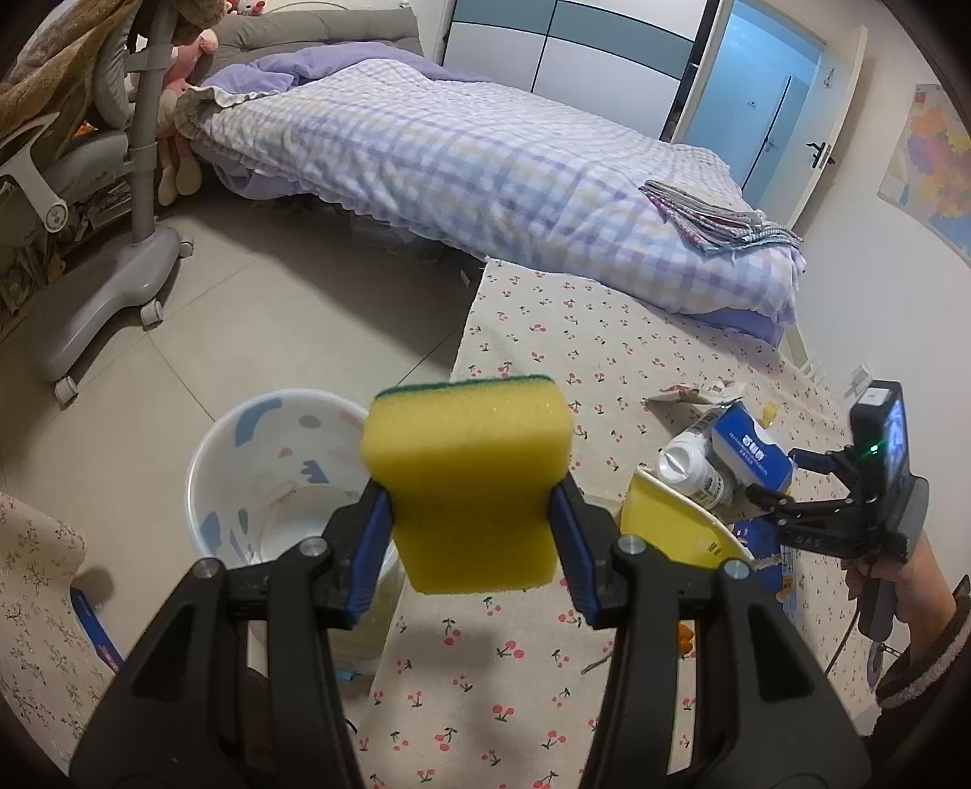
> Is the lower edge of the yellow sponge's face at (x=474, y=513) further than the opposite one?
Yep
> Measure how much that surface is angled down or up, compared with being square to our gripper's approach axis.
12 degrees down
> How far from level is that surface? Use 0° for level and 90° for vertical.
66 degrees
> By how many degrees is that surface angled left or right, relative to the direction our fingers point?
1 degree left
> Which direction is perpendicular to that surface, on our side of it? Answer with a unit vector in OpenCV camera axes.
x=0.03, y=0.48, z=-0.88
